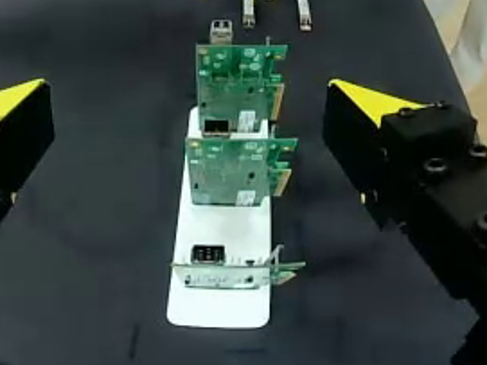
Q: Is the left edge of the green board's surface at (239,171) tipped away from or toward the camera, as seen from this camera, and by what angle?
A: Toward by 1 deg.
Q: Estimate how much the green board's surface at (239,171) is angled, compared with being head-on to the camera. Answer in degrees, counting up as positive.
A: -66
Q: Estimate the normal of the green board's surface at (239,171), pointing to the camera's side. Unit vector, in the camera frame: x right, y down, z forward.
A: x=0.02, y=0.92, z=-0.39
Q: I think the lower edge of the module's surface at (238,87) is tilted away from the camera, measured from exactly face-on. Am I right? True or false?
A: True.
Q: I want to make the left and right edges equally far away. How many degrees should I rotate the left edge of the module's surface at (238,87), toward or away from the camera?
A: 0 deg.
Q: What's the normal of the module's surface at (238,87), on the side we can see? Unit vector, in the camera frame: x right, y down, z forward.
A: x=0.00, y=0.93, z=-0.38
